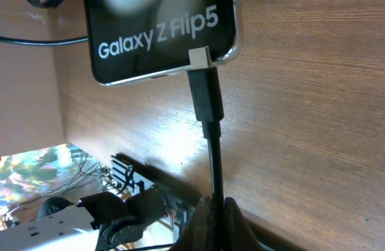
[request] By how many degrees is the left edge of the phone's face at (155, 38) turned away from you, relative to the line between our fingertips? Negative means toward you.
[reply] 24
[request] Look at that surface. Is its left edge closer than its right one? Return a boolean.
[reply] False
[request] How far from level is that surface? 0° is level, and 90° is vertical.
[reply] 14 degrees.
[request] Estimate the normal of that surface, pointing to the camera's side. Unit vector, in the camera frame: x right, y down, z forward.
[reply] [-0.52, 0.10, -0.85]
